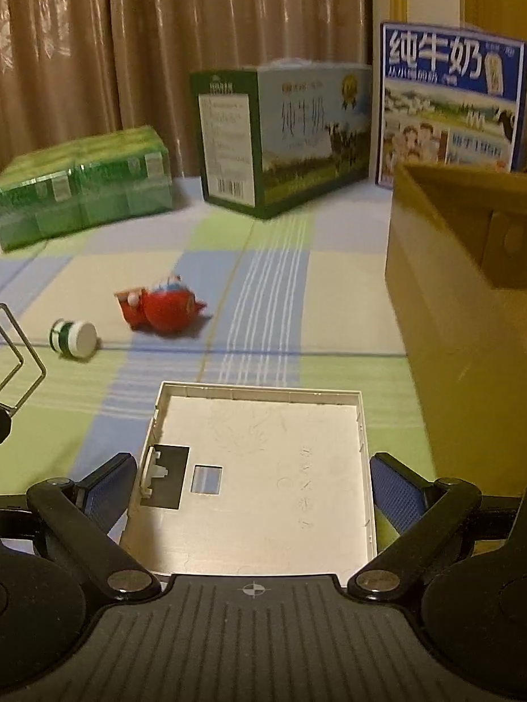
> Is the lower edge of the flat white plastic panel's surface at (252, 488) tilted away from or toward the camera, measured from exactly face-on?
toward the camera
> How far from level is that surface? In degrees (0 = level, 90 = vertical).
6 deg
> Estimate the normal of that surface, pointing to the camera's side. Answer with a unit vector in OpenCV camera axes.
x=0.01, y=-0.68, z=-0.73
